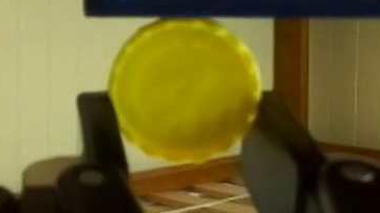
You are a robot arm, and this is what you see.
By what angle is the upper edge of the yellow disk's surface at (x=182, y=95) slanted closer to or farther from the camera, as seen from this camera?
7° closer.
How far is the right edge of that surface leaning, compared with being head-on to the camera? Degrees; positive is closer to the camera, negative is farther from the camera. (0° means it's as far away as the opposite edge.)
-6
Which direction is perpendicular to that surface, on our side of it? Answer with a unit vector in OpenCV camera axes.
[0.11, 0.13, -0.99]
